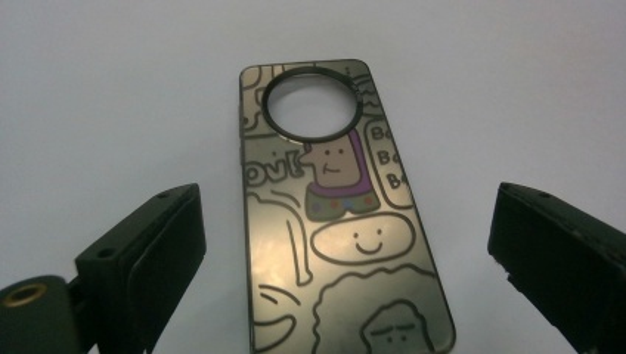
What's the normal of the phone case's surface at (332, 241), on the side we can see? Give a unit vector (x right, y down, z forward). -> [0.03, -0.50, -0.87]
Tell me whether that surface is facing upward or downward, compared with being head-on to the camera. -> up
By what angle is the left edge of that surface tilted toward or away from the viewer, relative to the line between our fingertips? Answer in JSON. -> {"direction": "toward", "degrees": 2}
